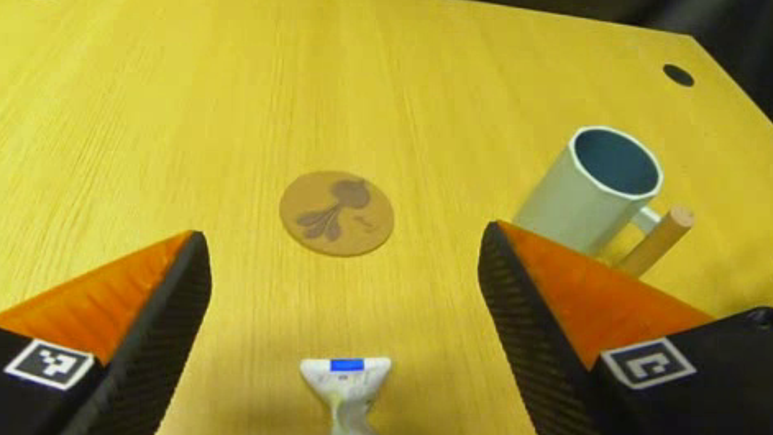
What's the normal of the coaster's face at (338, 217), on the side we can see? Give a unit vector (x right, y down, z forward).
x=0.24, y=-0.57, z=-0.79
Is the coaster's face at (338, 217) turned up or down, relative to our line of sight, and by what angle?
up by 35 deg
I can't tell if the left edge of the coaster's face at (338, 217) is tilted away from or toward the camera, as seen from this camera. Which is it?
toward
